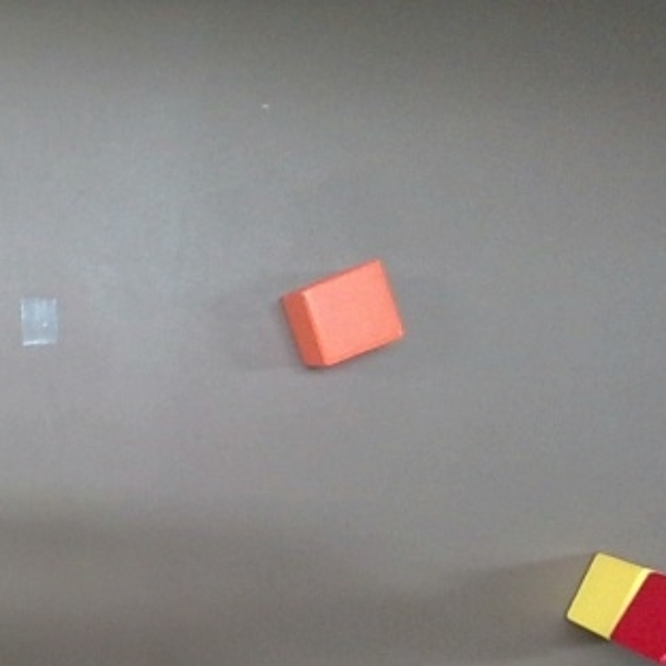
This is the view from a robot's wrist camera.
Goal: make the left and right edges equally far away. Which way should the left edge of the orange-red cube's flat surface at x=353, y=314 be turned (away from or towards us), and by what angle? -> turn it 17 deg away from us
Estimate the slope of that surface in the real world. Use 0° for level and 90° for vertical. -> 3 deg
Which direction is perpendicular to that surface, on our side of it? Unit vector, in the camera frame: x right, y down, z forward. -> [0.28, 0.01, -0.96]
